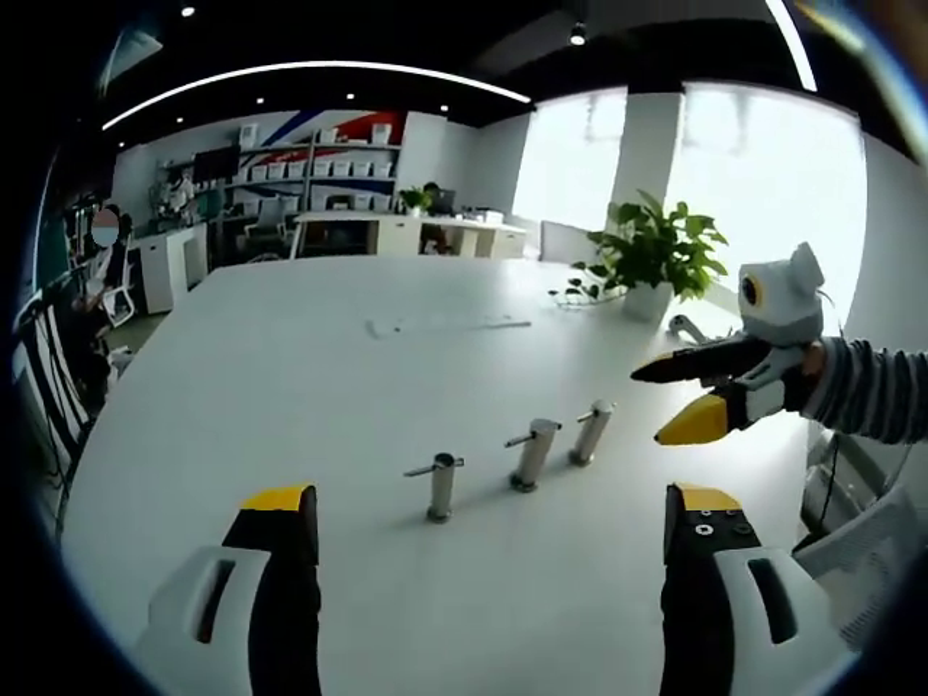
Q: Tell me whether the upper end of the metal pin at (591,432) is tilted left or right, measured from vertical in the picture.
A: Right.
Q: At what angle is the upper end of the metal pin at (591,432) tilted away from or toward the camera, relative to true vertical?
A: Toward by 1 deg.
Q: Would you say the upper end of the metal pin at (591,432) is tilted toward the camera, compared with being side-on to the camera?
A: Yep.
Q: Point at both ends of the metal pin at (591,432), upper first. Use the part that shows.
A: (605,400) and (576,465)
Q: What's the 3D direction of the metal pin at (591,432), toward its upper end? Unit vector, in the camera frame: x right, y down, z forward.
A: x=0.10, y=-0.88, z=-0.46
